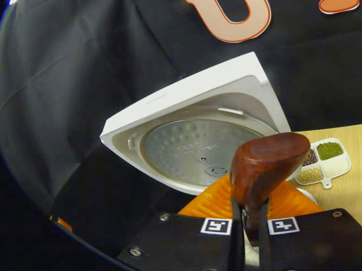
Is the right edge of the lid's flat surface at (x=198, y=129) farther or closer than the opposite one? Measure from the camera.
closer
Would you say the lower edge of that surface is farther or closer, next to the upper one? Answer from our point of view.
farther
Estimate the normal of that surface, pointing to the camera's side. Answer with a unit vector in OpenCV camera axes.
(-0.21, 0.73, -0.65)
